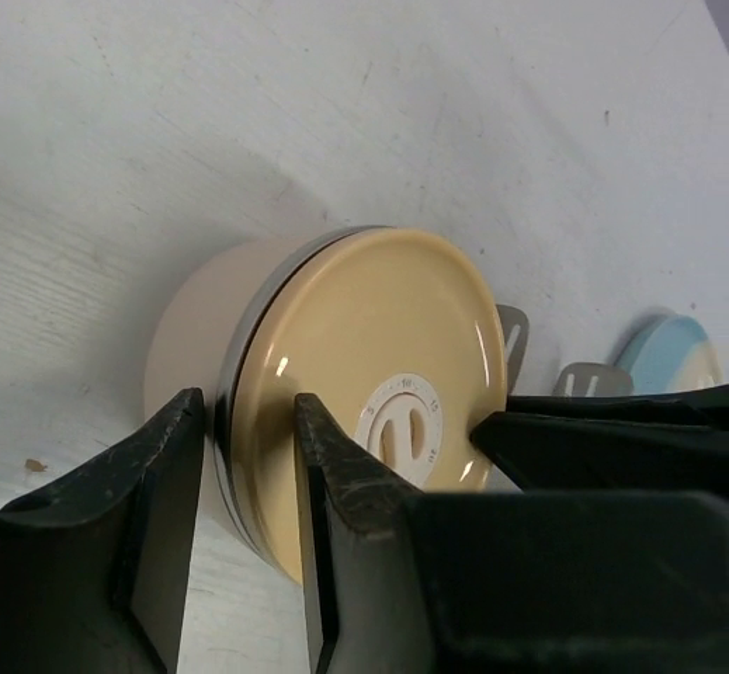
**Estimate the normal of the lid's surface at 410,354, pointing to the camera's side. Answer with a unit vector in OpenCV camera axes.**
(0.69, 0.14, -0.71)

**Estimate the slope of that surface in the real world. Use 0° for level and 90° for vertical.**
5°

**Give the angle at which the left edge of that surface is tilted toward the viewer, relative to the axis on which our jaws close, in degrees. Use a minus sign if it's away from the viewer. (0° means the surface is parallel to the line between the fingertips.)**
34

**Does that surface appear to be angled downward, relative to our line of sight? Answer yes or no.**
yes

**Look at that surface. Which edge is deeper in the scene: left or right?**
right

